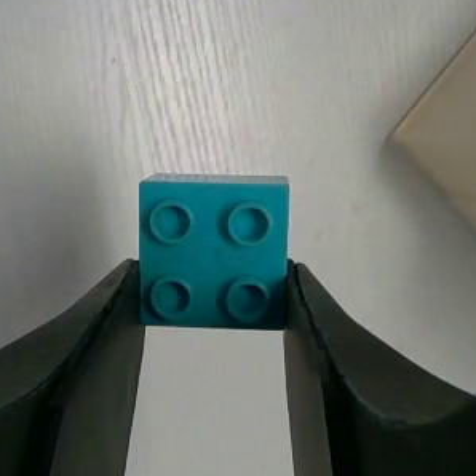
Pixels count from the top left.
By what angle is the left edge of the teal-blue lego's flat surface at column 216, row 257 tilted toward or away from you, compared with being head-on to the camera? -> Away by 3 deg
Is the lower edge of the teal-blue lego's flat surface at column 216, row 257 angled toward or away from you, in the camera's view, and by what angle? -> Away by 13 deg
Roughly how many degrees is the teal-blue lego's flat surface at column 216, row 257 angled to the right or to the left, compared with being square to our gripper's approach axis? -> Left by 1 deg
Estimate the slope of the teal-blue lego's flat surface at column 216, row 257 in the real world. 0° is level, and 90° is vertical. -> 18 deg
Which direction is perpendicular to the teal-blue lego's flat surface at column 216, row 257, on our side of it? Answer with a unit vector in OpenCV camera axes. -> x=-0.02, y=0.19, z=-0.98
